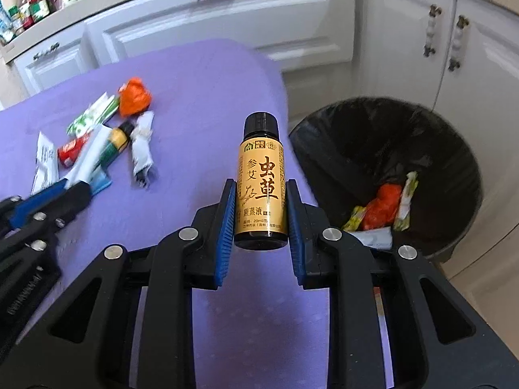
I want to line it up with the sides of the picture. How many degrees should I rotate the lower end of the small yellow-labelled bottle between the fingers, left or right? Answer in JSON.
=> {"turn": "left", "degrees": 2}
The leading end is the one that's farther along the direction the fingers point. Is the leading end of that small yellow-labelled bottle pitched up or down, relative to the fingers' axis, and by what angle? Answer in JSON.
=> {"direction": "up", "degrees": 33}
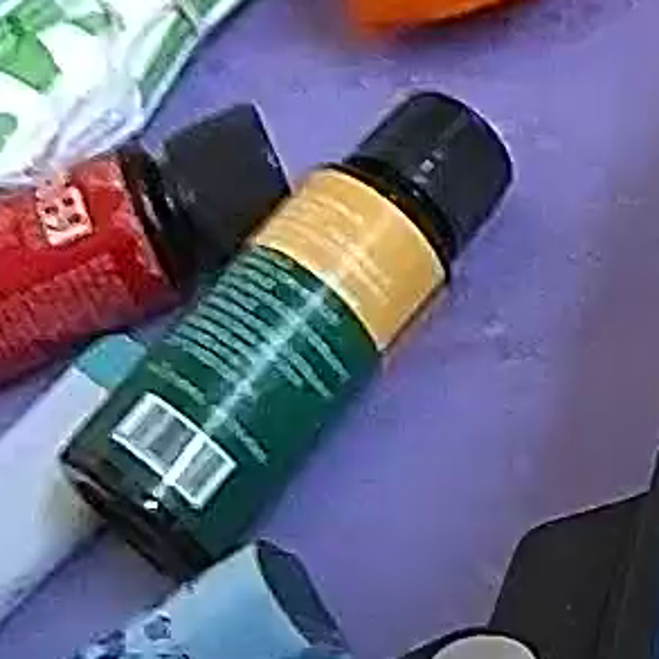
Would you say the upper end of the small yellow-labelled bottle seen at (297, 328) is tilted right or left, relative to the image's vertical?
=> Right.
